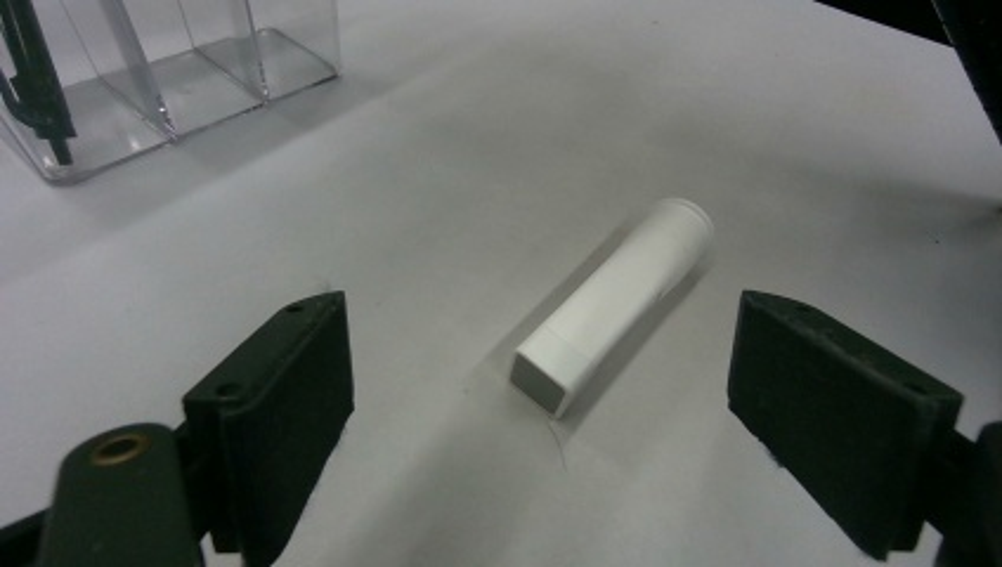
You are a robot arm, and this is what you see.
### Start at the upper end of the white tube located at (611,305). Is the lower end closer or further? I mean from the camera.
closer

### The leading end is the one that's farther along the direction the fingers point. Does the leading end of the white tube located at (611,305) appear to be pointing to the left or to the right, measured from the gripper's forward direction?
right

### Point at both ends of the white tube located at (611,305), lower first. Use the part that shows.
(526,395) and (701,210)

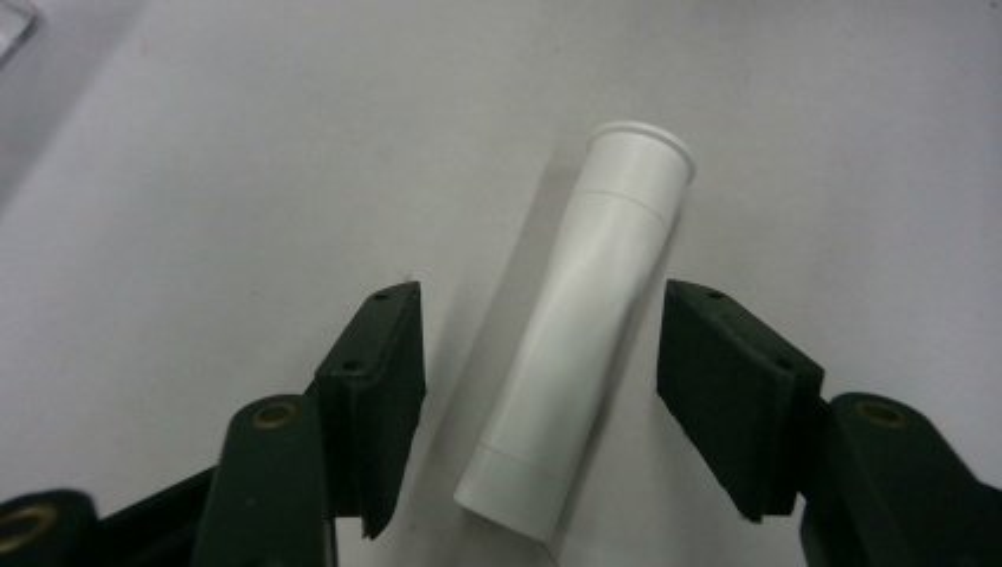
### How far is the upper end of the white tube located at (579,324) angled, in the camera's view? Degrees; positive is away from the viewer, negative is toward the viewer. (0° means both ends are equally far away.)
15

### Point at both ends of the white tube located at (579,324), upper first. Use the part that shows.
(655,127) and (501,524)

